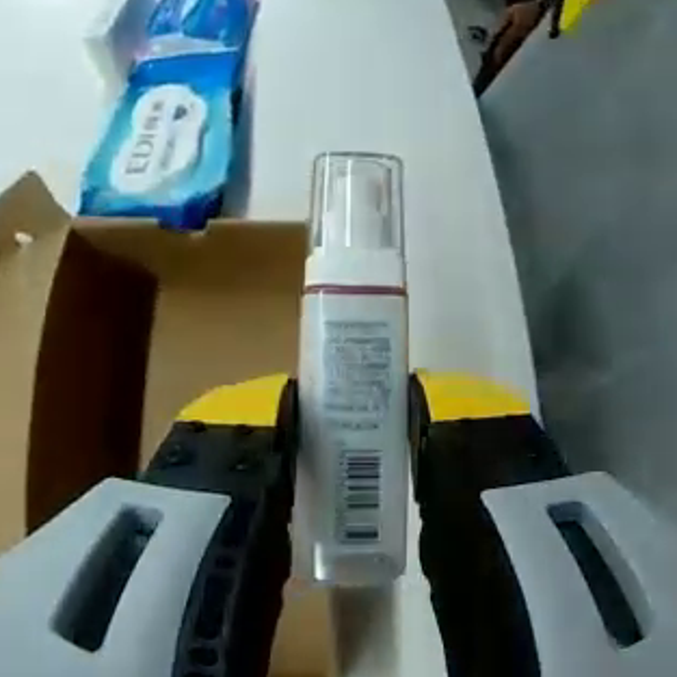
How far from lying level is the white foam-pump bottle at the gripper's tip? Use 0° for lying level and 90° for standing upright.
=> 4°.
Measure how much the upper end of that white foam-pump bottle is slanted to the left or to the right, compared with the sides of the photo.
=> 0°.
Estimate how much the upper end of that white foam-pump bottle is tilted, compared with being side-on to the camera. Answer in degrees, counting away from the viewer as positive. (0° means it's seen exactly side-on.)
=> 7
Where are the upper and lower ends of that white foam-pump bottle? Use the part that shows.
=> x=351, y=152 and x=354, y=587
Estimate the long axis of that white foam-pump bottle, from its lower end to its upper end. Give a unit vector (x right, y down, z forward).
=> [0.00, -0.99, 0.17]
